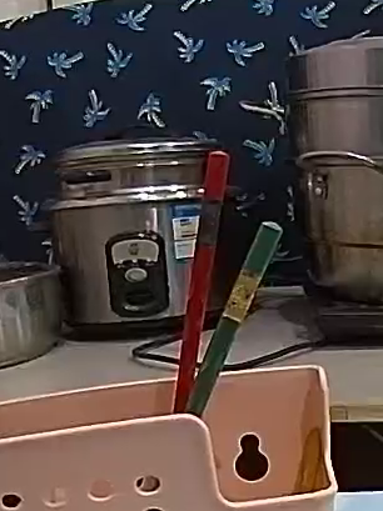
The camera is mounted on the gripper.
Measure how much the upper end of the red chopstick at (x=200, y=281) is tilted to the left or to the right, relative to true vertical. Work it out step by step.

Ends: upper (x=221, y=150); lower (x=180, y=414)
Axis, lower to upper (right, down, forward): x=0.14, y=-0.99, z=-0.04
Up: x=-0.11, y=-0.99, z=-0.10
Result: right by 14 deg

